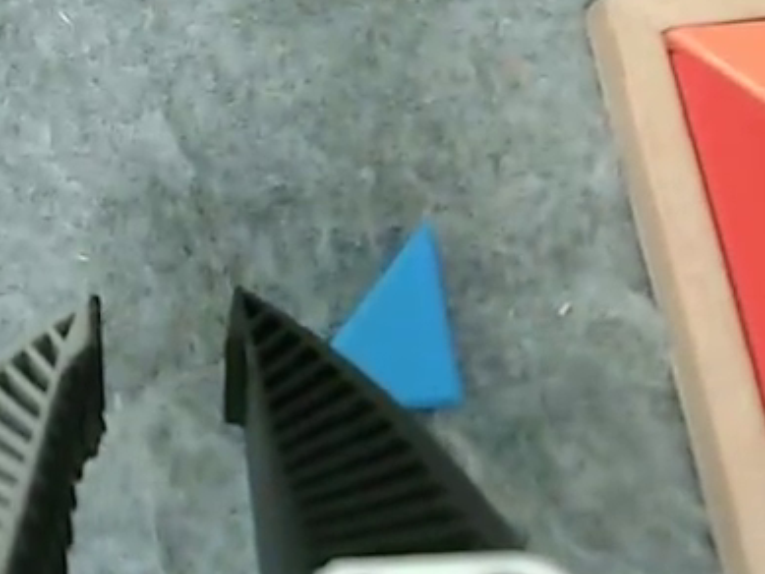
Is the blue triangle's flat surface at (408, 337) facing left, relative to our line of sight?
no

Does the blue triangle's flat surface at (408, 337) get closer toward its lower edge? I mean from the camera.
yes

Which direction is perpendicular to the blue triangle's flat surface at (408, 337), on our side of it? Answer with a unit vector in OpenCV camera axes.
x=0.13, y=-0.20, z=-0.97

